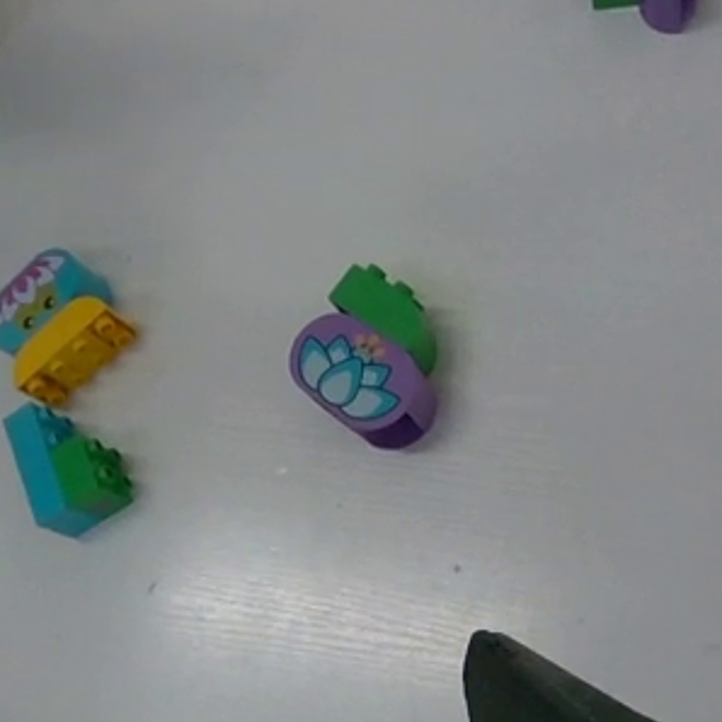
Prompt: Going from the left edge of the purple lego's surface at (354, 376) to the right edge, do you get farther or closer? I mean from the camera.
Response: closer

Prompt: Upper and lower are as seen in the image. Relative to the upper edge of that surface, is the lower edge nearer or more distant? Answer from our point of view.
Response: nearer

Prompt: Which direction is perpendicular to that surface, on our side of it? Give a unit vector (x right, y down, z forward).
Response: (-0.34, -0.33, -0.88)

